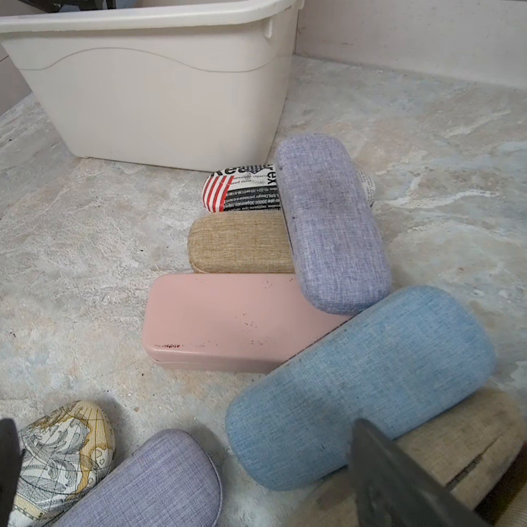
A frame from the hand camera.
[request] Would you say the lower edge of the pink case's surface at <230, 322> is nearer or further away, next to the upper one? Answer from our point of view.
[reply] nearer
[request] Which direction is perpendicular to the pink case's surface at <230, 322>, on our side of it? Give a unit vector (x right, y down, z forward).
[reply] [-0.01, -0.54, -0.84]
